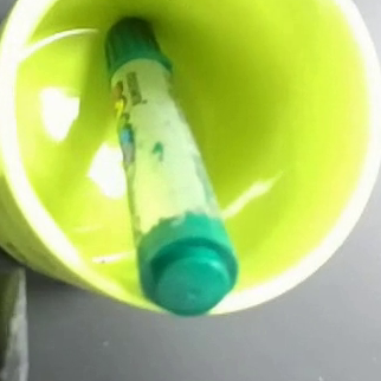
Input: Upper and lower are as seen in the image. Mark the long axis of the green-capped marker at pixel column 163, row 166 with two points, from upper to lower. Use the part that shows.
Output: column 125, row 18 and column 200, row 314
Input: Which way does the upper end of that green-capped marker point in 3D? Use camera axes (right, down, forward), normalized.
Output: [-0.16, -0.56, 0.81]
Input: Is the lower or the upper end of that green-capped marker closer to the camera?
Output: lower
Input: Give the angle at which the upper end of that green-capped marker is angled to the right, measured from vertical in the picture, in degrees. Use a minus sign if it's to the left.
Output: -14
